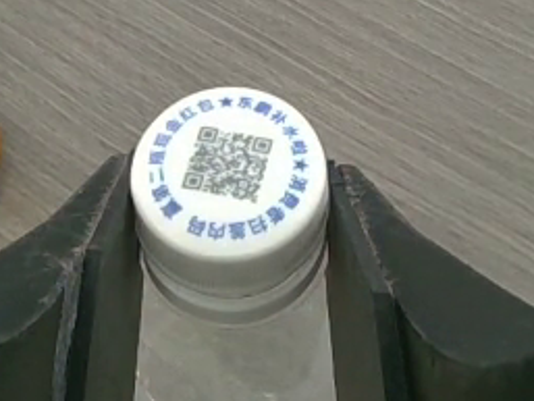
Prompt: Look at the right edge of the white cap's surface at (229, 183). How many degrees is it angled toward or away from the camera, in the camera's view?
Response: toward the camera by 4 degrees

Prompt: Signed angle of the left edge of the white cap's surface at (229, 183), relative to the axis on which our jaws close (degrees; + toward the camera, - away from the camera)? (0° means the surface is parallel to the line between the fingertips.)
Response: -2

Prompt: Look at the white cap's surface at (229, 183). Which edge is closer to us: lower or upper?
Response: the lower edge

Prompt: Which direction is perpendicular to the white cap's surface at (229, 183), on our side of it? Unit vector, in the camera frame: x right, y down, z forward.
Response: (-0.02, -0.44, -0.90)

